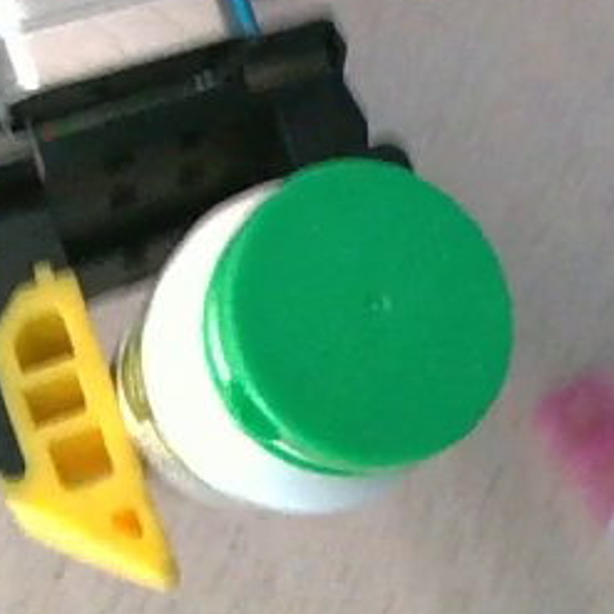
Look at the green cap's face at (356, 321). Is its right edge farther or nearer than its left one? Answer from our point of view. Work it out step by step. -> Normal (right, down, forward): [0.22, -0.15, -0.96]
Result: farther
